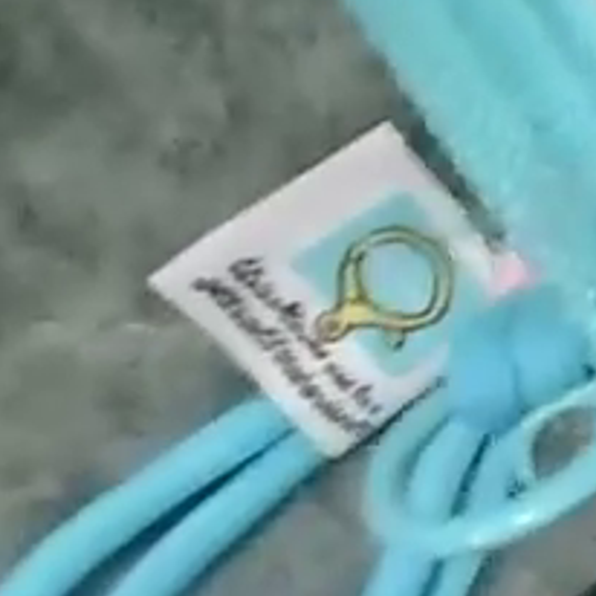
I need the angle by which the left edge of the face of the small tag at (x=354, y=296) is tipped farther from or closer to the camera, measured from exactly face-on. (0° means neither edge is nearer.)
5° closer.
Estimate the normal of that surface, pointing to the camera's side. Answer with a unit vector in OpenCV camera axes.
[0.05, -0.05, -1.00]
